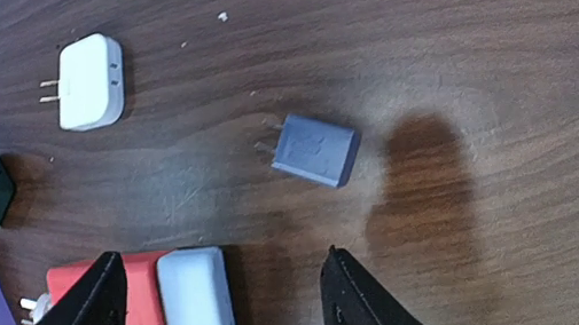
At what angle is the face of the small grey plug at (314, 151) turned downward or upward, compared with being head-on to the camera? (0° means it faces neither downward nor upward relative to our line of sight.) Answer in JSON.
{"direction": "up", "degrees": 2}

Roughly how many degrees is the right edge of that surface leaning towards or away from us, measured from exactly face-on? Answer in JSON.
{"direction": "towards", "degrees": 15}

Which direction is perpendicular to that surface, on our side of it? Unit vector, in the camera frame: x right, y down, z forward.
x=-0.31, y=-0.01, z=-0.95

